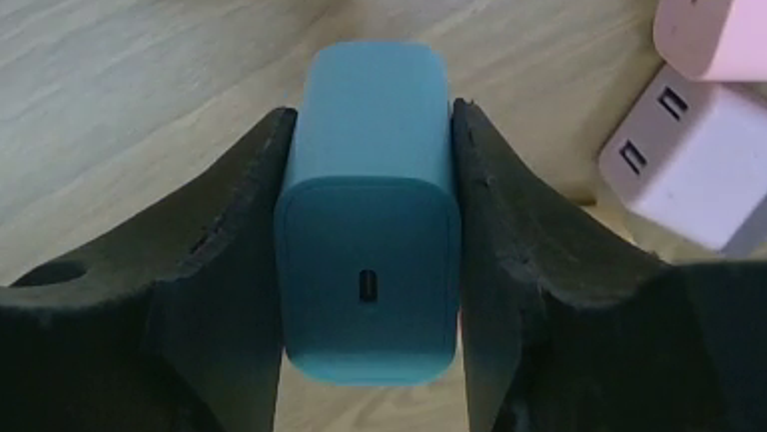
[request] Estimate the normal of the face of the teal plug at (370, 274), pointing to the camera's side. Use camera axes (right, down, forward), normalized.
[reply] x=-0.06, y=0.56, z=-0.82
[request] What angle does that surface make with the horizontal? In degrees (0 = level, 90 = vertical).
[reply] 16°
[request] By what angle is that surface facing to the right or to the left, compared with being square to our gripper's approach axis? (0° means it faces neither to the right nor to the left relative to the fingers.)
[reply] to the left by 2°
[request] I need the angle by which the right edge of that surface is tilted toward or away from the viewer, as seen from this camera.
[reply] toward the viewer by 5°
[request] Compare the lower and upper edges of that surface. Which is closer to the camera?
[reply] the upper edge
